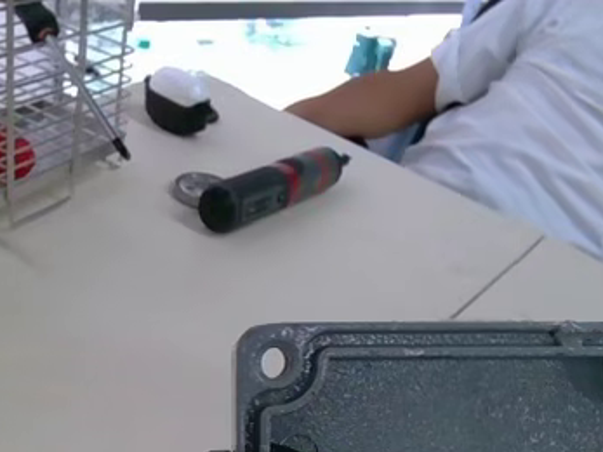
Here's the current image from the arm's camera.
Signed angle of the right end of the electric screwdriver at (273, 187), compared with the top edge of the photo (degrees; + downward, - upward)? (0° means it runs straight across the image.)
-22
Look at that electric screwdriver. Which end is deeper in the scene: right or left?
Right
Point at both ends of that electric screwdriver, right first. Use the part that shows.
(349, 155) and (200, 216)
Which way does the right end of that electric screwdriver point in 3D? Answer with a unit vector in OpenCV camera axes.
(0.55, -0.26, 0.79)
